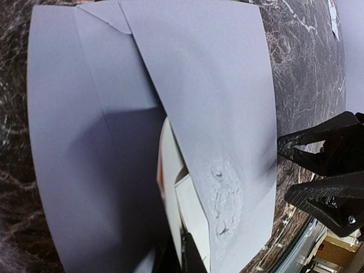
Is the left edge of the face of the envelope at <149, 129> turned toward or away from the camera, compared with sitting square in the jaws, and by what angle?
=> 36 deg toward the camera
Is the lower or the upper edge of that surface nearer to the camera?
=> the upper edge
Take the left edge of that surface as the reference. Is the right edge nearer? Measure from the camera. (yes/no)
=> no
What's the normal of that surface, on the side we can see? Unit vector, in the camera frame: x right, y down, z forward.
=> (0.59, 0.16, -0.79)
